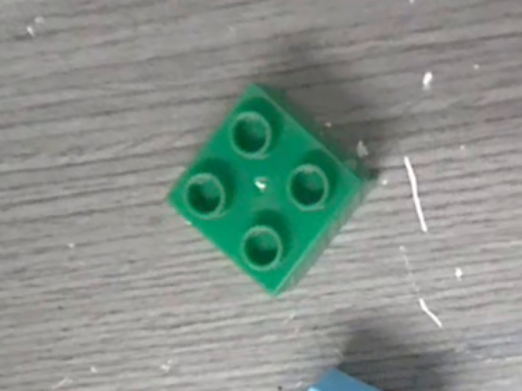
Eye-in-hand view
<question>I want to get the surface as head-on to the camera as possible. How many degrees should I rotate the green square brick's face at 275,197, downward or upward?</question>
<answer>Turn it 2° upward.</answer>
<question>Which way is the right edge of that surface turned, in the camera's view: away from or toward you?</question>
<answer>Toward me.</answer>
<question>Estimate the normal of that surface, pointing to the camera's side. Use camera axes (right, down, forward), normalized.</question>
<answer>x=-0.36, y=0.02, z=-0.93</answer>
